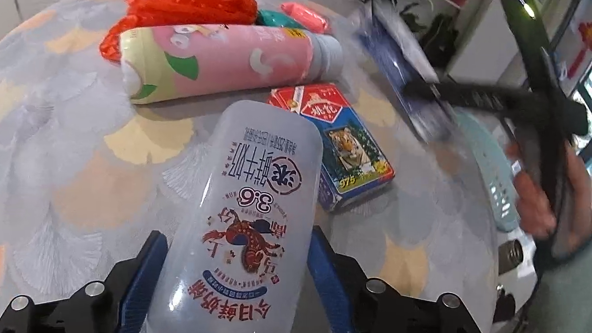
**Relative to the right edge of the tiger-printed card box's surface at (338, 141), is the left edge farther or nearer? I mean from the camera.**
nearer

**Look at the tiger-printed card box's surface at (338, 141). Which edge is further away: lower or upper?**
the upper edge

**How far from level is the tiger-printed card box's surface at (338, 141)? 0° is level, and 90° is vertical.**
2 deg

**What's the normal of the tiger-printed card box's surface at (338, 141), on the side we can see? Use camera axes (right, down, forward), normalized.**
[0.36, -0.49, -0.79]

